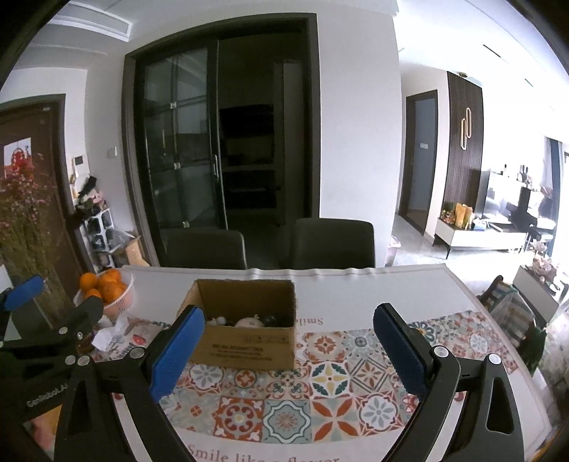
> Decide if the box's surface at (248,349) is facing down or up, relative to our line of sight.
Down
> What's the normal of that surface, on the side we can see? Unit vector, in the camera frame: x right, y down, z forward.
(-0.01, 0.41, -0.91)
